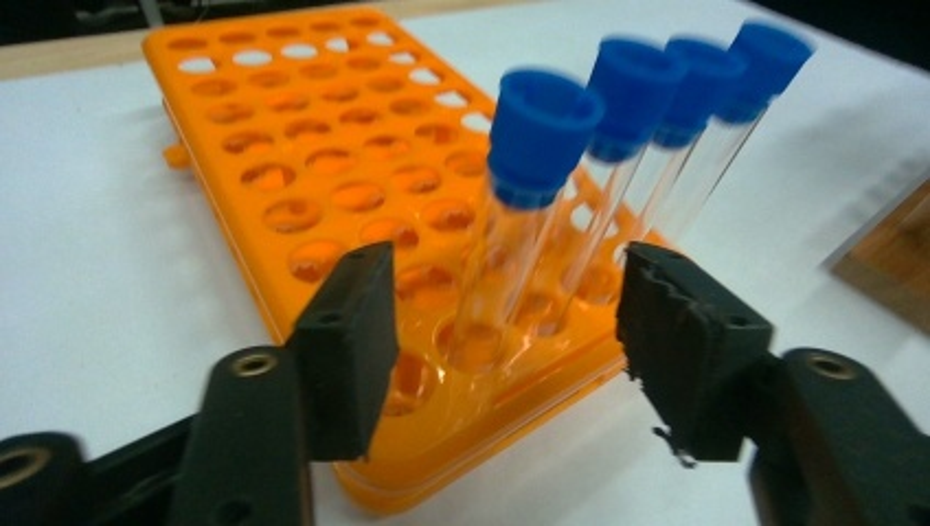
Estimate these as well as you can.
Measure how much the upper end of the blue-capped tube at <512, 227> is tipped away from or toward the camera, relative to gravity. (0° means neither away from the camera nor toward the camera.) Toward by 4 deg
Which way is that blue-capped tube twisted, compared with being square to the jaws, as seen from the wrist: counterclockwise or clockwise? Clockwise
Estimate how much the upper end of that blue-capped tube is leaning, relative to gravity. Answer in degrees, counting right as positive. 1
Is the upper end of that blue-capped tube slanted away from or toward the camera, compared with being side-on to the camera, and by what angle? Toward by 51 deg
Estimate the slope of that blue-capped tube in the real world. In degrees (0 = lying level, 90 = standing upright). 86 deg
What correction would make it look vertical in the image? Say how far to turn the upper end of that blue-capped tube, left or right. Turn it left by 16 deg
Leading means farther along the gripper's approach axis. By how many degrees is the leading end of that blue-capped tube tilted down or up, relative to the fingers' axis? Down by 56 deg
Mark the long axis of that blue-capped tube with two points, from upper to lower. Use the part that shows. <557, 74> and <470, 372>
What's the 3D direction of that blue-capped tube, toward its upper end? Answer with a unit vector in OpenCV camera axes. [0.12, -0.62, -0.77]
